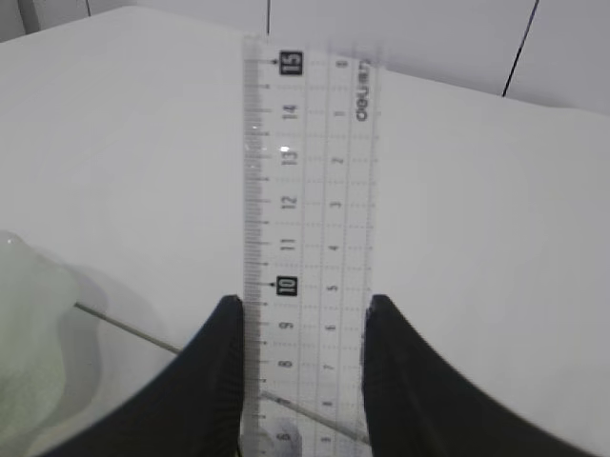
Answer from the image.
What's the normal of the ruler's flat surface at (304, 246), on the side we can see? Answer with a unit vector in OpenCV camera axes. (-0.03, 0.26, -0.97)
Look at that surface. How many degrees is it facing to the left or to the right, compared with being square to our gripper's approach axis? To the left by 3 degrees.
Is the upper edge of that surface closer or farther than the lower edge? Closer.
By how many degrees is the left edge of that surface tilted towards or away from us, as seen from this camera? Away from us by 2 degrees.
